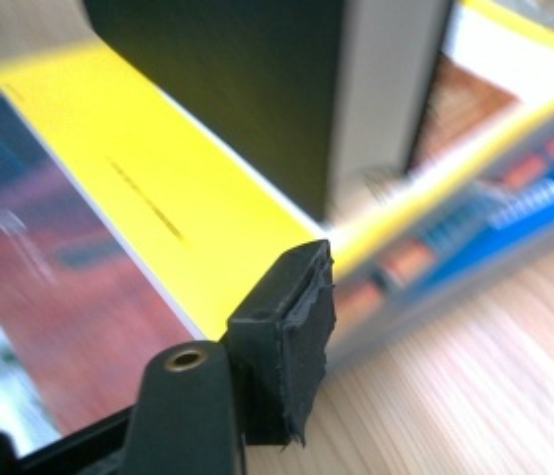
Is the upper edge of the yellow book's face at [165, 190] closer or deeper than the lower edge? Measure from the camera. deeper
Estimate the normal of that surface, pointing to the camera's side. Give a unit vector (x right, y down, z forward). x=-0.08, y=-0.61, z=-0.79
